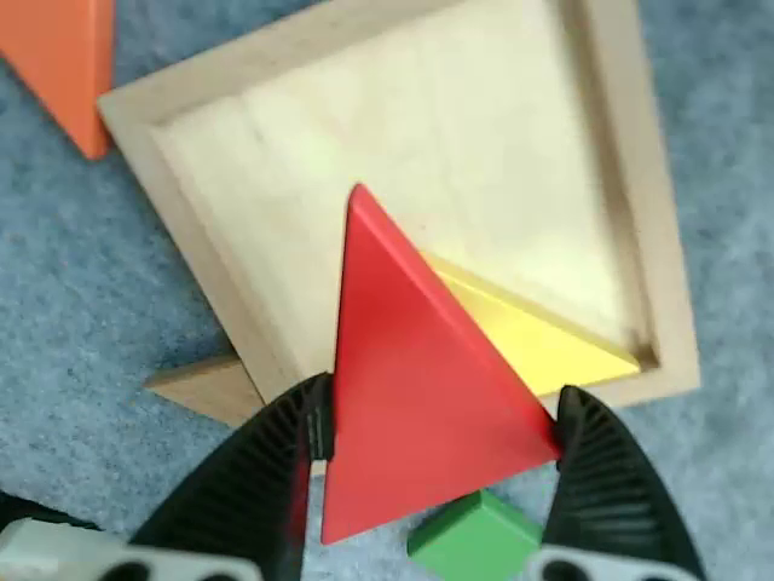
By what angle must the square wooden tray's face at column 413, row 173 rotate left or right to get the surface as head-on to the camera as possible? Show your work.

Normal (right, down, forward): x=-0.05, y=0.42, z=-0.91
Result: 0 deg.

